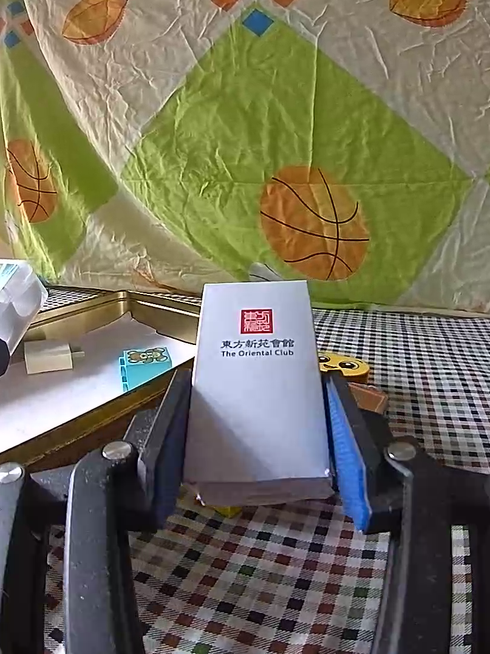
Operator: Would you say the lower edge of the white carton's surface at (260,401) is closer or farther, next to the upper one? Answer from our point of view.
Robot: Closer.
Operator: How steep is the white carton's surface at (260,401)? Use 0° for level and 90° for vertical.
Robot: 31°.
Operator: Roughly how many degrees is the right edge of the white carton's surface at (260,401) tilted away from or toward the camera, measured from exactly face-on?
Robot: Toward by 5°.
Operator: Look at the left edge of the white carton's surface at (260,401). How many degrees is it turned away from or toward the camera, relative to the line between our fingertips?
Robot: Away by 5°.
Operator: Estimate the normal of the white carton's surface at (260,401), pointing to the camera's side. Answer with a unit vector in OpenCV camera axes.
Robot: [-0.10, -0.63, -0.77]
